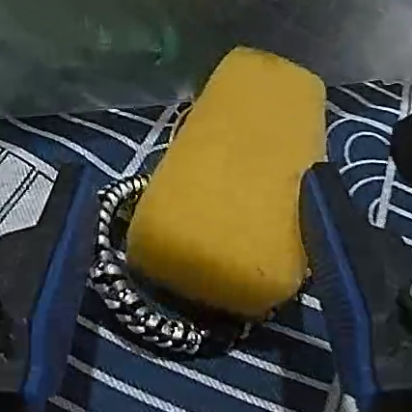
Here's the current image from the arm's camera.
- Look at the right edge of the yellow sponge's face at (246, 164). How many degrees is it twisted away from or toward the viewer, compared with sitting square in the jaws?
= away from the viewer by 13°
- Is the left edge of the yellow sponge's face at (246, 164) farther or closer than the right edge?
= closer
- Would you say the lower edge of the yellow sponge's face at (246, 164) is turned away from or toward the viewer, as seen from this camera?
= toward the viewer
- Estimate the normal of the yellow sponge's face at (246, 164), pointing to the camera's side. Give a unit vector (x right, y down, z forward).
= [0.25, -0.56, -0.79]
